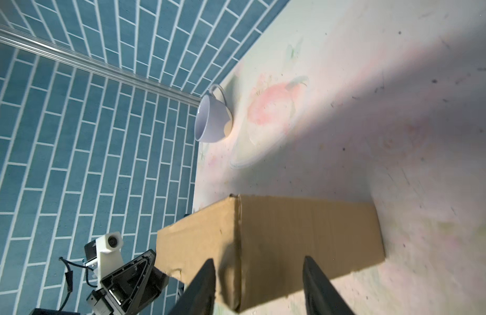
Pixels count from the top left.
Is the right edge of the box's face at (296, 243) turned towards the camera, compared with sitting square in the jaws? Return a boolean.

false

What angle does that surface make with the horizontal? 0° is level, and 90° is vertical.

90°

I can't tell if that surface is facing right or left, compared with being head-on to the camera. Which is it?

right

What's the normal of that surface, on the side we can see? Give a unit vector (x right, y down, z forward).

x=0.52, y=-0.30, z=-0.80

